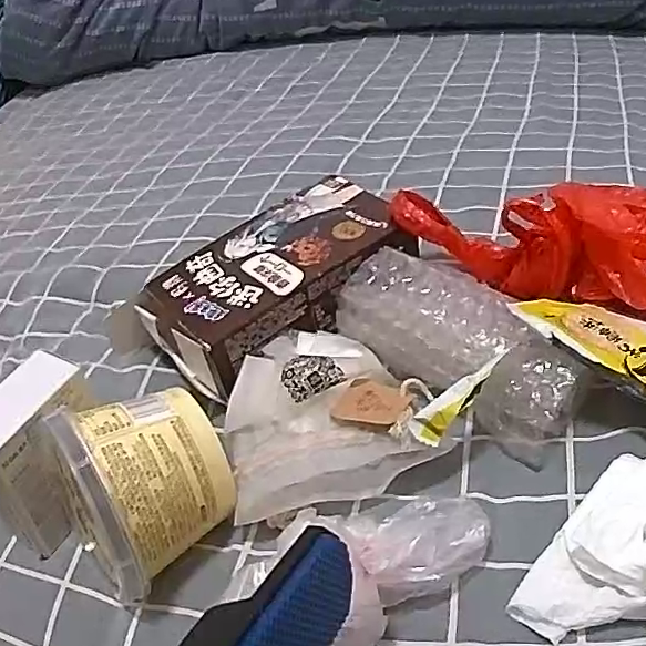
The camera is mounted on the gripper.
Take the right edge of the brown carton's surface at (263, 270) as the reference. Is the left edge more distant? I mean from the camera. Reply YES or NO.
YES
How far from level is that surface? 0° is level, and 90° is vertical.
3 degrees
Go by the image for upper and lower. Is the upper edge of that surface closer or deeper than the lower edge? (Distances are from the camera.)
deeper
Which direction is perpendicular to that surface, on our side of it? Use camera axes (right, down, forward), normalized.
[-0.22, -0.76, -0.62]
